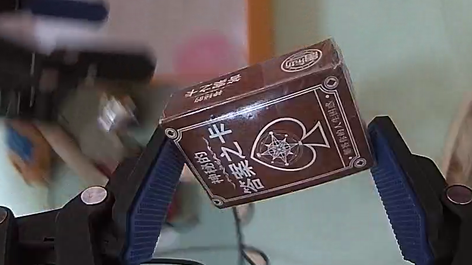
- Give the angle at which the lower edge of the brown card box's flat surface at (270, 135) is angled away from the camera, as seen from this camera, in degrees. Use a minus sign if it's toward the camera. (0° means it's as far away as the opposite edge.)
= 36
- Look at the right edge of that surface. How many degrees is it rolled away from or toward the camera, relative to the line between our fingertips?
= 2° toward.
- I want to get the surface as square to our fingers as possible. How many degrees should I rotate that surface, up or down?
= Turn it 4° up.
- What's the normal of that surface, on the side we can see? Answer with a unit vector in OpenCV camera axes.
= x=-0.13, y=0.58, z=-0.81
